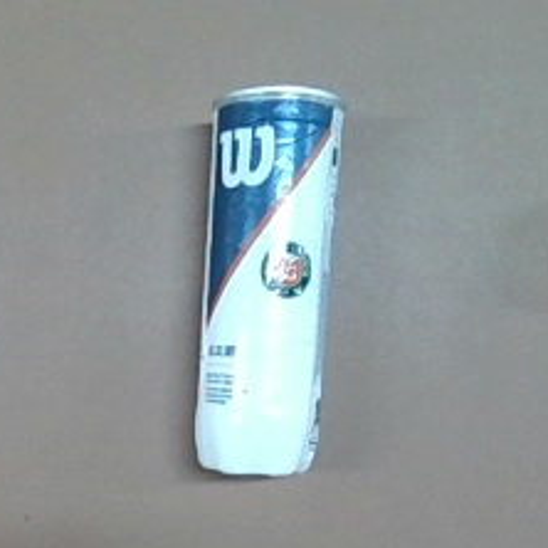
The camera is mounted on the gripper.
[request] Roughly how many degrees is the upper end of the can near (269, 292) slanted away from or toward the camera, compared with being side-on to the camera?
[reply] away from the camera by 5°
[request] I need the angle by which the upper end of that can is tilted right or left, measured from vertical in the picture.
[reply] right by 5°
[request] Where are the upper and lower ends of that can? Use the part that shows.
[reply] (288, 87) and (251, 475)
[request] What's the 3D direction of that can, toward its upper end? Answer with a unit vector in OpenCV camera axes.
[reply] [0.08, -0.99, 0.10]
